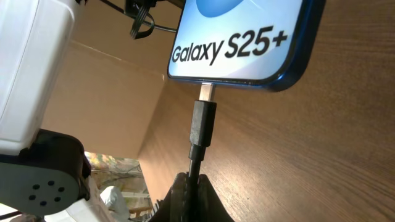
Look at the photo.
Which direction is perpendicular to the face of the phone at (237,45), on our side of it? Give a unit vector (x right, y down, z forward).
x=-0.77, y=-0.22, z=-0.60
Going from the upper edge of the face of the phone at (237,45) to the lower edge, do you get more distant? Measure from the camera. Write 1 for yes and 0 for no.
0
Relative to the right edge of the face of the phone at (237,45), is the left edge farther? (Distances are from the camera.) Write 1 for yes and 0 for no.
1
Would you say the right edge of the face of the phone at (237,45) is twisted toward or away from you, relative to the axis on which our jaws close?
Toward me.
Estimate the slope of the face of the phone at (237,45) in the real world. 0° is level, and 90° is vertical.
7 deg.
